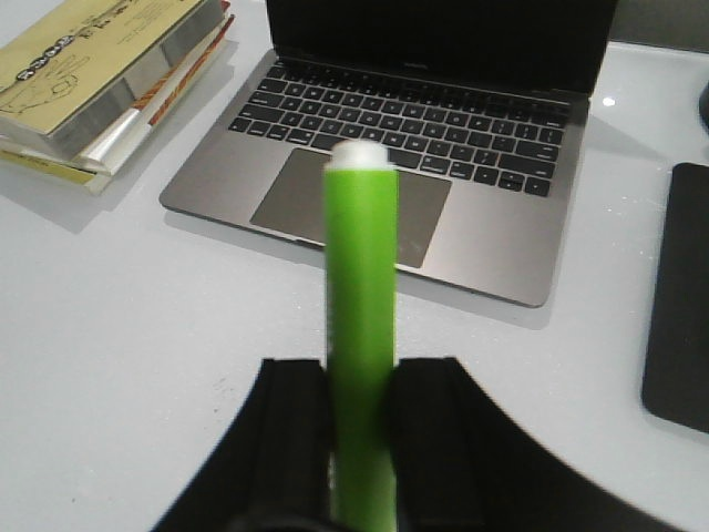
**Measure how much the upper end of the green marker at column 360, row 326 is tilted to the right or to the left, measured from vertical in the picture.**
2 degrees left

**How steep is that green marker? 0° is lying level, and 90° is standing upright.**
45 degrees

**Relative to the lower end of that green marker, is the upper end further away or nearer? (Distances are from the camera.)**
Nearer

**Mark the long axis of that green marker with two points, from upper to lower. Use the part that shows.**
column 355, row 141 and column 367, row 531

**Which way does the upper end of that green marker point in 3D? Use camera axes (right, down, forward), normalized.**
(-0.03, -0.98, -0.18)

